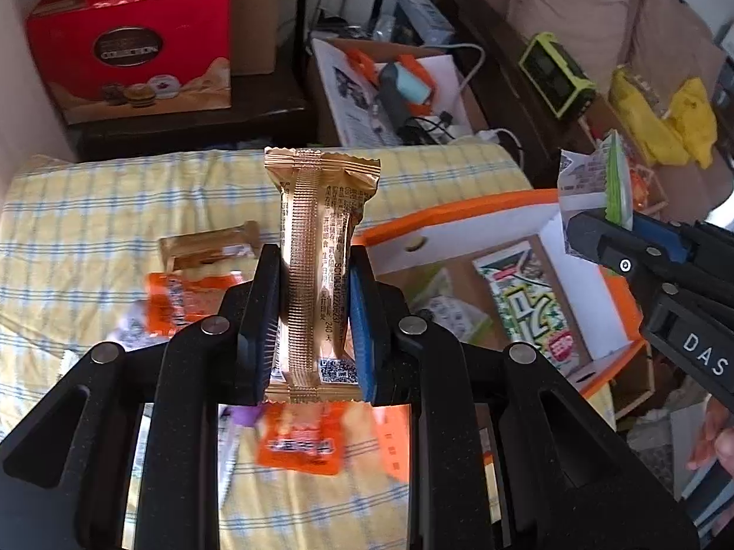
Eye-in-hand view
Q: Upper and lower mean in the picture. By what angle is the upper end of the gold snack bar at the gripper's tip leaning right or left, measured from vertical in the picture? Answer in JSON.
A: {"direction": "right", "degrees": 5}
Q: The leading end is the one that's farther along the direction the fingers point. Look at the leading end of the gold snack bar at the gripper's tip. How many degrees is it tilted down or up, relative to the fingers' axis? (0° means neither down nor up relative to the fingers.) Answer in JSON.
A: {"direction": "up", "degrees": 59}
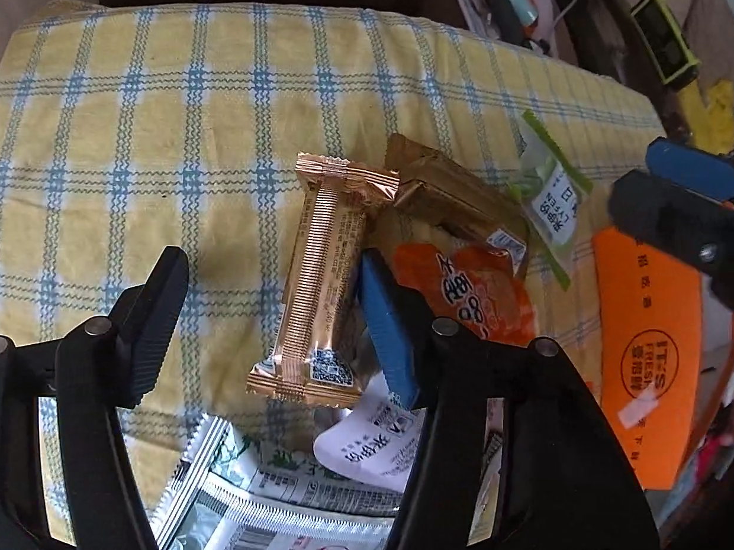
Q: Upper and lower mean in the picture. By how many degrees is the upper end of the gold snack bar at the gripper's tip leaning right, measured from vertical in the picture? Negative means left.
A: 12
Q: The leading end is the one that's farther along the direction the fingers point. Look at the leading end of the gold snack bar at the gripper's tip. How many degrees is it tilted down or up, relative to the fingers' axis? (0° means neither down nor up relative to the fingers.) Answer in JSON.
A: {"direction": "up", "degrees": 46}
